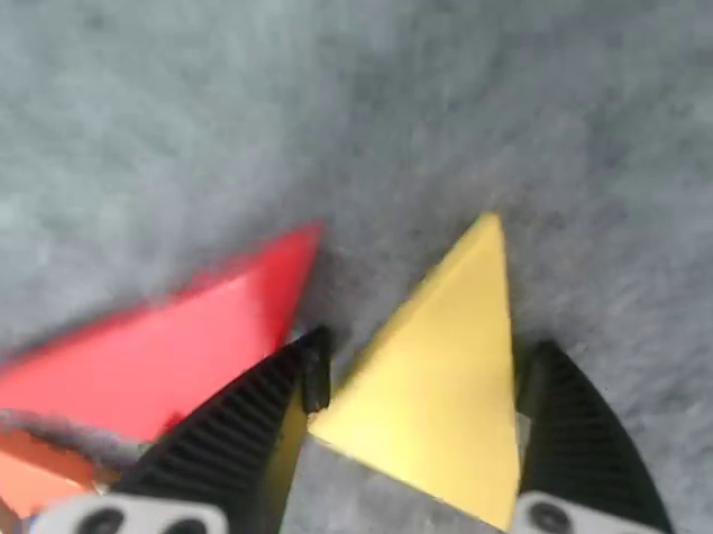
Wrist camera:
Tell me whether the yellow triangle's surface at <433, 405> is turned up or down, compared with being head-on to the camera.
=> down
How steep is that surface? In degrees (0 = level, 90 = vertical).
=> 5 deg
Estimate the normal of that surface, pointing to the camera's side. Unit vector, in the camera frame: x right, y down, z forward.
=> (-0.03, 0.45, -0.89)
